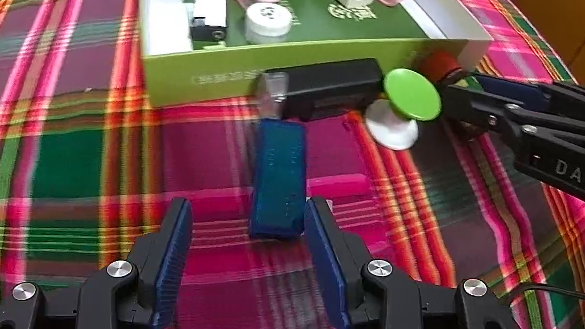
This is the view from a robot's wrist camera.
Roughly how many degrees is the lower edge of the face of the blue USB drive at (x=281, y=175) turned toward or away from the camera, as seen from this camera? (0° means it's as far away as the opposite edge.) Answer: 25° toward the camera
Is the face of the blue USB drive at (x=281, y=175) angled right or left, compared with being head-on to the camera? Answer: Right
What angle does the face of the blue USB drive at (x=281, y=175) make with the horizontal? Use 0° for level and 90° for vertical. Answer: 2°
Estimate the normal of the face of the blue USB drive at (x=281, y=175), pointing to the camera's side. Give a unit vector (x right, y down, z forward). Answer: x=0.22, y=-0.45, z=-0.86
